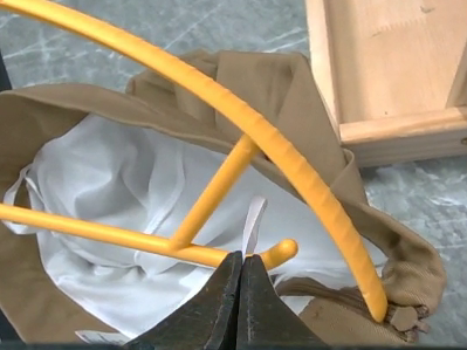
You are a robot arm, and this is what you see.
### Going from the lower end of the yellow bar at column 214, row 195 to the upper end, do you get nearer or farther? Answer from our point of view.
Nearer

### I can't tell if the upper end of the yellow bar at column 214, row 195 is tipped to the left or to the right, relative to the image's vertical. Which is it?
Right

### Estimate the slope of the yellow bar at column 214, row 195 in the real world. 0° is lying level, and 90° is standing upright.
36 deg

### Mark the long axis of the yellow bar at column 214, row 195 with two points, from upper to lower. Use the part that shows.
column 254, row 141 and column 173, row 249

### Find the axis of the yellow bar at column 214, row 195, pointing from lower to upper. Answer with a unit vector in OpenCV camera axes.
(0.49, -0.64, -0.59)

